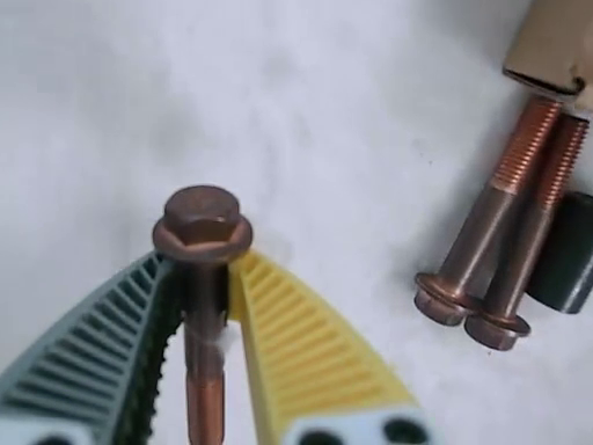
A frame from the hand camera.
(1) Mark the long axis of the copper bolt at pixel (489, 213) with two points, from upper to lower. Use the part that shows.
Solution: (550, 100) and (431, 319)
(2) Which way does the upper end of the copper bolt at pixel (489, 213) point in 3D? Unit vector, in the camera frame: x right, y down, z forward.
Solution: x=0.42, y=-0.88, z=-0.21
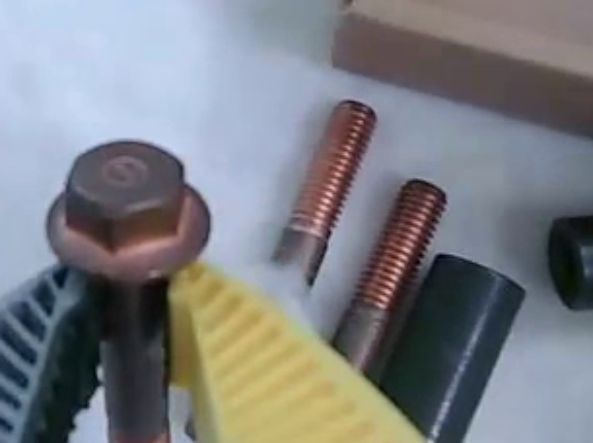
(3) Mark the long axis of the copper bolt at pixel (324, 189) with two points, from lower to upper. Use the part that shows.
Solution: (292, 277) and (357, 102)
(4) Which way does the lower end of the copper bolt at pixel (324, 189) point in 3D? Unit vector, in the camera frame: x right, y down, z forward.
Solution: x=-0.35, y=0.92, z=-0.16
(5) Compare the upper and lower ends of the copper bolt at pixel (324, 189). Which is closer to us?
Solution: lower
